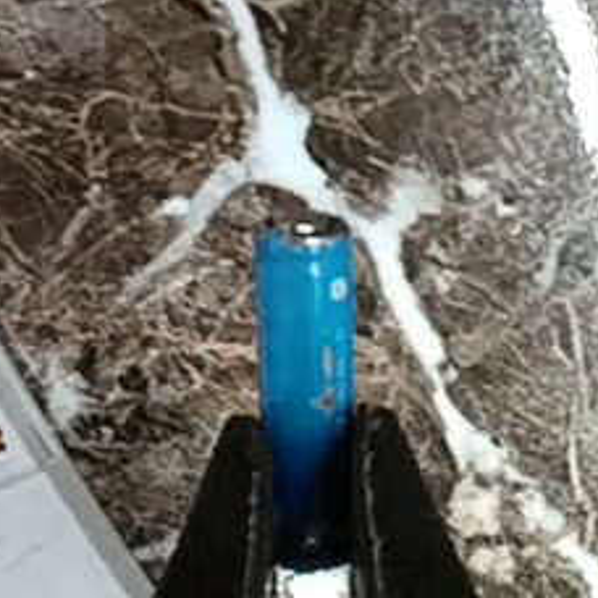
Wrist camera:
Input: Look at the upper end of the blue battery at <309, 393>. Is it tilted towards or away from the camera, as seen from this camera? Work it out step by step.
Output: Ends: upper <304, 218>; lower <314, 568>
Axis, lower to upper (right, down, forward): x=-0.03, y=-0.92, z=-0.39
Result: Towards the camera
